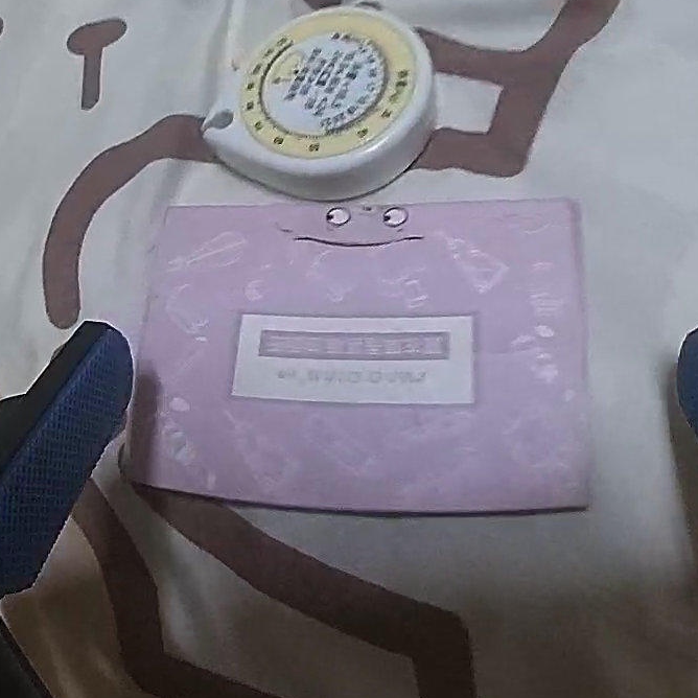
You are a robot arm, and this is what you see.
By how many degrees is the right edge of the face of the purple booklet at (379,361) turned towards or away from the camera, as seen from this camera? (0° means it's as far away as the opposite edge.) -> 8 degrees towards
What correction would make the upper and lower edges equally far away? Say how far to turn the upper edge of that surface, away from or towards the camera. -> turn it 15 degrees towards the camera
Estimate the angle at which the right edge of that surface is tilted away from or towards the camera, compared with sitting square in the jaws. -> 6 degrees towards
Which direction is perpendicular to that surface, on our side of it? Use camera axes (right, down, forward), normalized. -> [-0.18, -0.27, -0.95]
